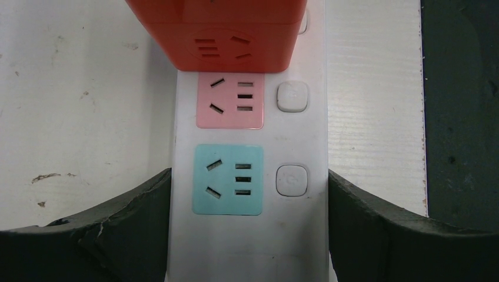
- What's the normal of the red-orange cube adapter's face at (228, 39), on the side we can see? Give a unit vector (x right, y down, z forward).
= x=-0.02, y=0.97, z=-0.23
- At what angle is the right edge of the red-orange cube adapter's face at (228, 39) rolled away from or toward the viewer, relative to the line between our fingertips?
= toward the viewer by 1°
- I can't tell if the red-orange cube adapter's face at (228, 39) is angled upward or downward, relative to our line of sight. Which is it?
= downward
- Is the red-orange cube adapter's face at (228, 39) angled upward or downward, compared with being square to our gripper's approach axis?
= downward
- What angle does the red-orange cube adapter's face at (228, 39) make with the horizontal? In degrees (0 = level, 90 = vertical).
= 84°
